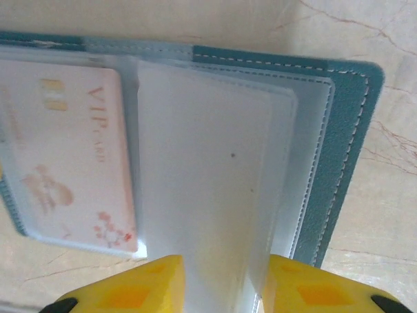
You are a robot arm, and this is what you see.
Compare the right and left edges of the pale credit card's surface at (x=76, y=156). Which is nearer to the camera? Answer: The right edge.
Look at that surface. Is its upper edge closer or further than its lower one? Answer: Closer.
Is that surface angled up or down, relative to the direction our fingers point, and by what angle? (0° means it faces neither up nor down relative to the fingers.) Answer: Down by 1 degree.
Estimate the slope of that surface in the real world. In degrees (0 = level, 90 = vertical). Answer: 1 degree.
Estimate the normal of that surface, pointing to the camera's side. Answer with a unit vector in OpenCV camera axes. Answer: x=-0.19, y=0.42, z=-0.89
